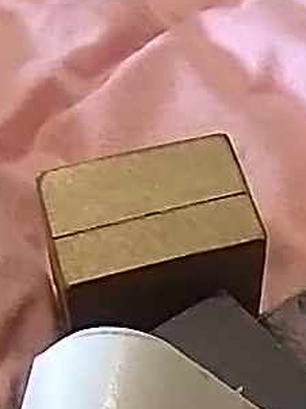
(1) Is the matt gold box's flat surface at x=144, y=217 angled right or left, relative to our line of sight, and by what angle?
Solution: Left by 3°.
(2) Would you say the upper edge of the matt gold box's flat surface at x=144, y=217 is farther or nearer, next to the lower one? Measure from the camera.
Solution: Farther.
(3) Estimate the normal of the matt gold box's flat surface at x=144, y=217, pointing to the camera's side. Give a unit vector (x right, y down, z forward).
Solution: [-0.04, -0.63, -0.78]
